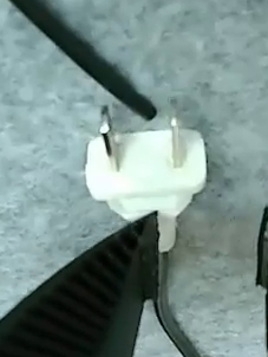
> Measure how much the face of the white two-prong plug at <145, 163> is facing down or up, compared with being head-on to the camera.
4° up
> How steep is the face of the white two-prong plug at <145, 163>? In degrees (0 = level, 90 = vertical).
55°
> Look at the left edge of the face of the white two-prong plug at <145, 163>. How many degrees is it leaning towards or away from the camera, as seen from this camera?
4° away
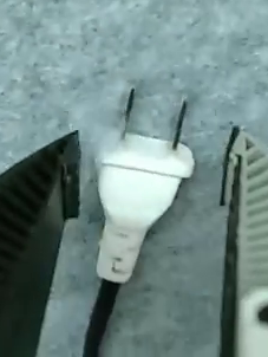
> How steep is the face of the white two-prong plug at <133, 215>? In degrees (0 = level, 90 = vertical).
6°
